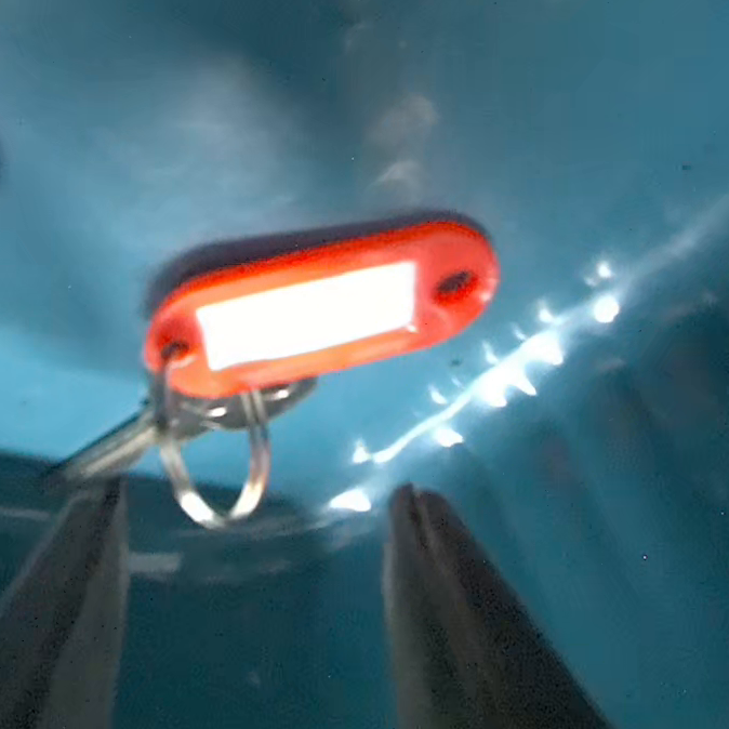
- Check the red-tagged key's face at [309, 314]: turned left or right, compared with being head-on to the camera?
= Right
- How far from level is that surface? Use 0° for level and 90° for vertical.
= 6 deg
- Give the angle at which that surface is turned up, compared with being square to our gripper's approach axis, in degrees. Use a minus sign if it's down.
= -8
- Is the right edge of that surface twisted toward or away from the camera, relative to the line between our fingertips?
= Away
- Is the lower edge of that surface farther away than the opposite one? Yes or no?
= Yes
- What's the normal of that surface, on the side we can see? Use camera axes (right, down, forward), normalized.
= (0.27, 0.77, -0.58)
